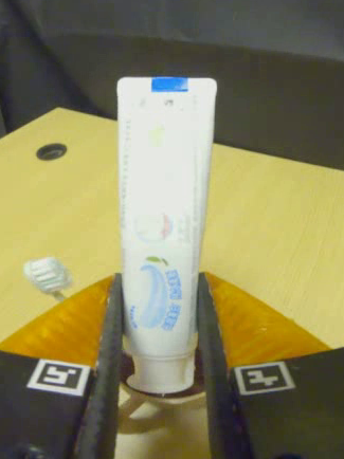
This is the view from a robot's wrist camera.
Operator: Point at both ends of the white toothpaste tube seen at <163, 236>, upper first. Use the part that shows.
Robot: <167, 77> and <160, 393>
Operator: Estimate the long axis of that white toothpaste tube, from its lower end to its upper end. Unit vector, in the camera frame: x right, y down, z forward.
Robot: x=0.03, y=-0.94, z=-0.35
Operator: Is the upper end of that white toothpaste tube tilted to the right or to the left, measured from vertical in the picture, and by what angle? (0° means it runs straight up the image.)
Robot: 1° right
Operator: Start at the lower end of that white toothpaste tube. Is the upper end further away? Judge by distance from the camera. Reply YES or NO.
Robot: NO
